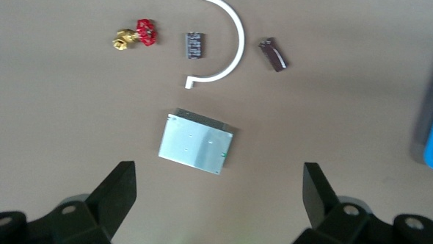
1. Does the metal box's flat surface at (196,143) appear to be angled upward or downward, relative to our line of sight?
down
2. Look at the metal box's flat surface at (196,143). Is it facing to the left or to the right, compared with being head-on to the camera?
left
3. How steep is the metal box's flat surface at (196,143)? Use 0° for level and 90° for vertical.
1°
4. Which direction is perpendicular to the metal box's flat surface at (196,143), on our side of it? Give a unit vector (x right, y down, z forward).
x=-0.13, y=0.42, z=-0.90
